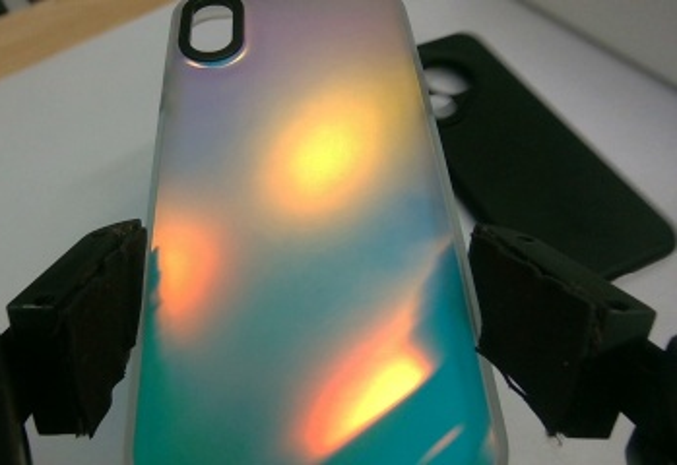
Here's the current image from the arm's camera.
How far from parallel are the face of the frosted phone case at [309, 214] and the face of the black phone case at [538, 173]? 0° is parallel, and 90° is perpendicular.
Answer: 5 degrees.
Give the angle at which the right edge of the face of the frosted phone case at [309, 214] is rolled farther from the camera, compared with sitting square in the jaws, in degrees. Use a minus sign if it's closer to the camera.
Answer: 1
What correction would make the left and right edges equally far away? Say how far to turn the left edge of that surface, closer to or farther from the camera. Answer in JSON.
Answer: {"turn": "farther", "degrees": 7}
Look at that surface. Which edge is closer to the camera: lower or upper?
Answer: The lower edge.
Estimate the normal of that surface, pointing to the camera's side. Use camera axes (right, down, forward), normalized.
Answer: [0.17, -0.40, -0.90]
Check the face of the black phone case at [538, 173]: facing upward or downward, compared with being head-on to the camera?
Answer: Up.
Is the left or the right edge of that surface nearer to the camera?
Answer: The left edge.
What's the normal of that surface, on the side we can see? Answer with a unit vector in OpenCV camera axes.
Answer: [0.13, -0.47, -0.87]
